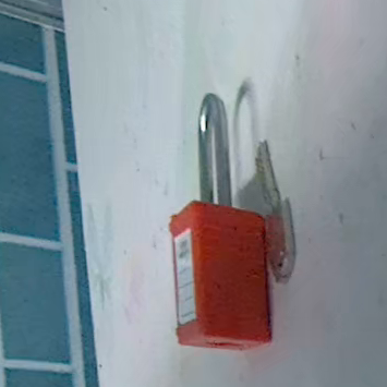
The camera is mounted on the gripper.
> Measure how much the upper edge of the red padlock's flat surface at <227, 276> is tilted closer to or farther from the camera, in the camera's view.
8 degrees farther.
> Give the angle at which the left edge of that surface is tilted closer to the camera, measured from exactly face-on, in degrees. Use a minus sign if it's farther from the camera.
8
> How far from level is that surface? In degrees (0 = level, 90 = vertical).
87 degrees.
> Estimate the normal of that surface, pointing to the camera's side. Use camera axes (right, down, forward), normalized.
(0.13, -0.21, -0.97)
